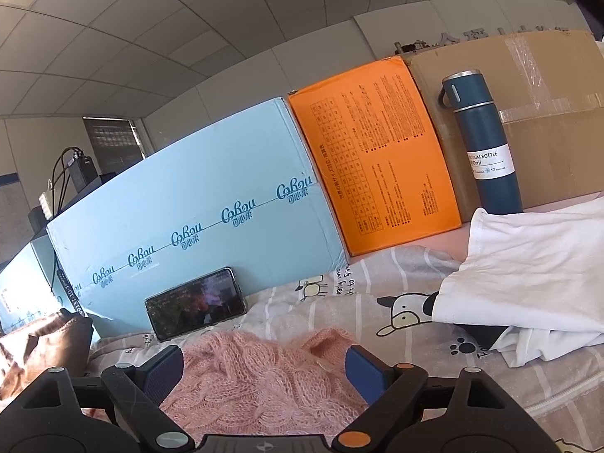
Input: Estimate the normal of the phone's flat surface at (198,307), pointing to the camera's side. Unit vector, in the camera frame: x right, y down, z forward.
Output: x=-0.06, y=-0.14, z=-0.99
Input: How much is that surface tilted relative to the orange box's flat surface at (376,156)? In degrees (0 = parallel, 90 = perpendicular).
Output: 26 degrees
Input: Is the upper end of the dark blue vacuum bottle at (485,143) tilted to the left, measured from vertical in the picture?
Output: yes
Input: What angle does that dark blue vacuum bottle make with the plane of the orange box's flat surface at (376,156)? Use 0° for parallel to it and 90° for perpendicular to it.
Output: 1 degree
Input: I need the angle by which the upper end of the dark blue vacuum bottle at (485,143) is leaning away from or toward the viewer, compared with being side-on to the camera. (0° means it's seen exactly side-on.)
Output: 5 degrees toward the viewer
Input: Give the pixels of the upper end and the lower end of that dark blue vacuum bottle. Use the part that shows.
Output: (456,73) and (505,215)
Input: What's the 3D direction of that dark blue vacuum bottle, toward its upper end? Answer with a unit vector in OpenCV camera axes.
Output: x=-0.39, y=-0.91, z=-0.14
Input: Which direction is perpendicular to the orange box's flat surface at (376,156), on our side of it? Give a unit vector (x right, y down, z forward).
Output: x=-0.27, y=0.25, z=-0.93
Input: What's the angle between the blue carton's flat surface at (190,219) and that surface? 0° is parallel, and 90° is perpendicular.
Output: 20 degrees
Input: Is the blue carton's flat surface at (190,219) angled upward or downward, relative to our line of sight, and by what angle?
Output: 7 degrees downward
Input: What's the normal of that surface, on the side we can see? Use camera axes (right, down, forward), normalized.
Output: x=0.06, y=0.14, z=-0.99
